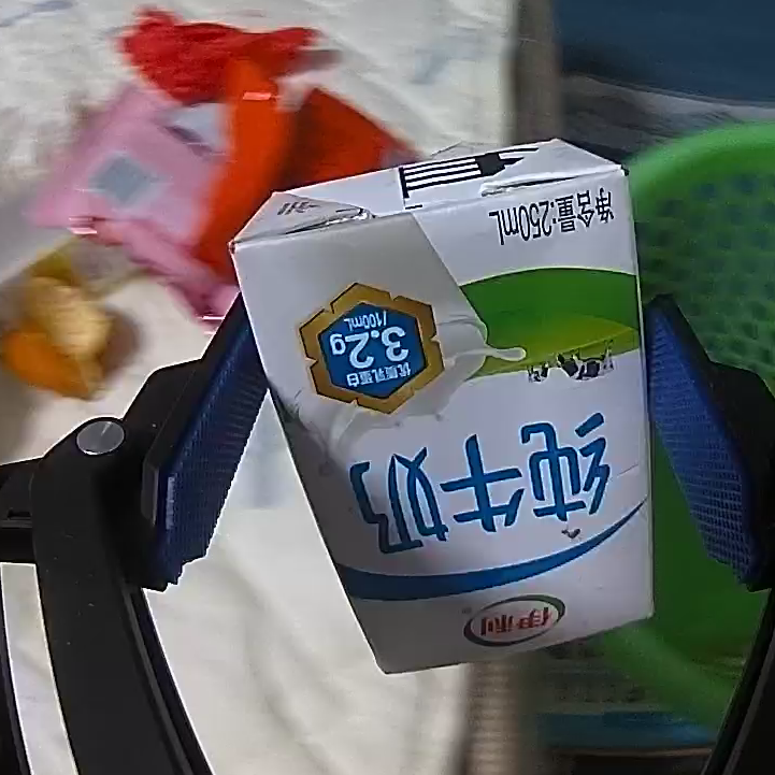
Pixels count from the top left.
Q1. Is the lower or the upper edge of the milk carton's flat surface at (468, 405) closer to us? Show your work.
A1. Normal (right, down, forward): [0.00, 0.45, -0.89]
Result: Upper.

